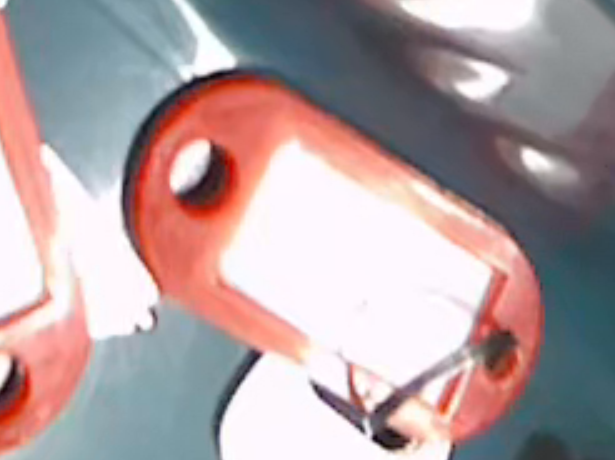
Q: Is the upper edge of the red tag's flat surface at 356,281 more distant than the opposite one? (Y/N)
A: N
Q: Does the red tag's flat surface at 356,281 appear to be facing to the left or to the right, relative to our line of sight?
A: to the right
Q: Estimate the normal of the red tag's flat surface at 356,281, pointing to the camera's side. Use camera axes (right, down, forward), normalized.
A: x=0.37, y=0.45, z=-0.82
